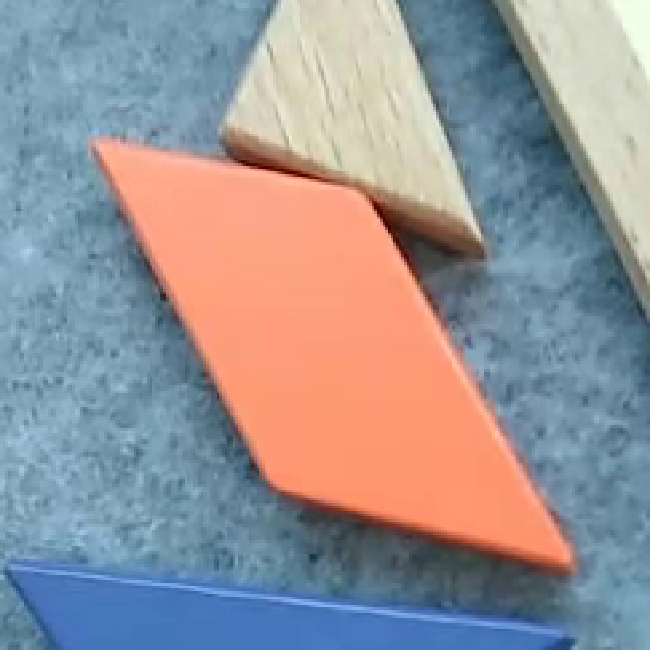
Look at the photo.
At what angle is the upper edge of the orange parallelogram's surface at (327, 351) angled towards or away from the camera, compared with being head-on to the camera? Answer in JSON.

{"direction": "away", "degrees": 17}

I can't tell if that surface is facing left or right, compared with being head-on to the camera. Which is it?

Left

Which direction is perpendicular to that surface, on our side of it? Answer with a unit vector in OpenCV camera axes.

(-0.21, -0.31, -0.93)

